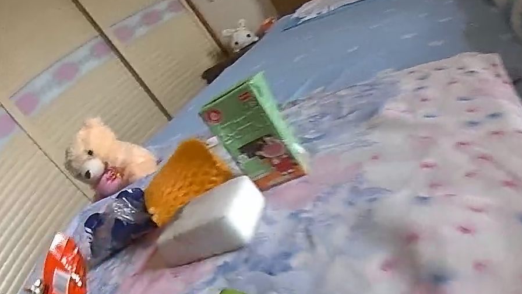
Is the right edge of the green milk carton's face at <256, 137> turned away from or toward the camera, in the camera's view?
Toward the camera
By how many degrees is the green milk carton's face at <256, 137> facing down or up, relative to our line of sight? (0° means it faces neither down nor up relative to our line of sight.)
26° down
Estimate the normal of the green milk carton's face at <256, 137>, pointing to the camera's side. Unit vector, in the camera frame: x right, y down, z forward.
(-0.21, 0.44, -0.87)
